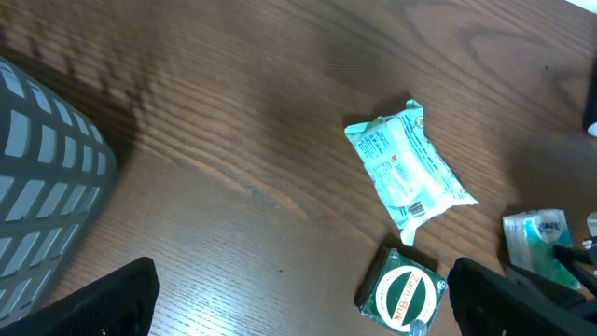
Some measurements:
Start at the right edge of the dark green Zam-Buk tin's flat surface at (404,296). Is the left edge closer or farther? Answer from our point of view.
Closer
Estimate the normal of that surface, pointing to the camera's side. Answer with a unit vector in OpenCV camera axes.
x=0.09, y=-0.14, z=-0.99
